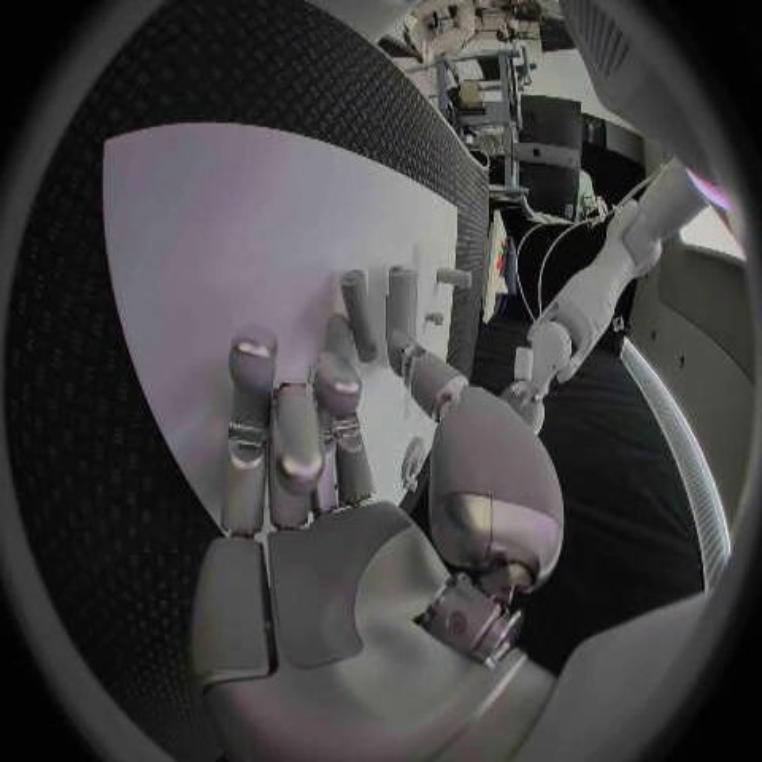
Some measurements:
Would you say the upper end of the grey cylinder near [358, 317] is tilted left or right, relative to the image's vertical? left
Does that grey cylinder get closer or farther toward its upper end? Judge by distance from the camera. closer
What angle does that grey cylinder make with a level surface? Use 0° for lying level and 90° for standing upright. 4°
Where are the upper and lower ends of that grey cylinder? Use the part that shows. [349, 271] and [368, 362]
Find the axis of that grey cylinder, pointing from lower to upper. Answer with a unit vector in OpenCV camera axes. (-0.15, -0.67, -0.73)
